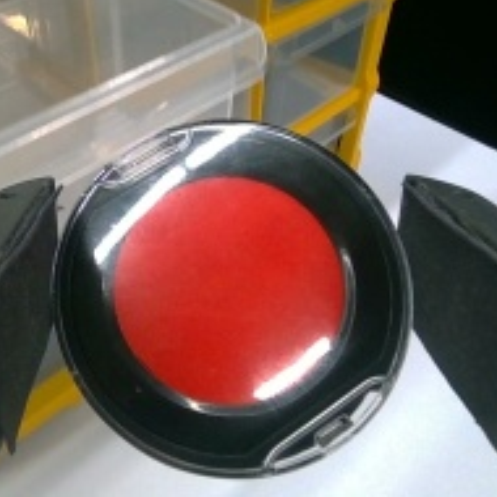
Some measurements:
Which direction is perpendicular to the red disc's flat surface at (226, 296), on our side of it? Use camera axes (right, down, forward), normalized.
[0.10, -0.21, -0.97]
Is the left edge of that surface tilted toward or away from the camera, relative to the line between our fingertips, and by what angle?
2° away from the camera
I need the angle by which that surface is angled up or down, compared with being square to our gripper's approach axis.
36° up
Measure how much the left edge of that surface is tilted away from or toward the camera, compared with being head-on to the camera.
4° toward the camera
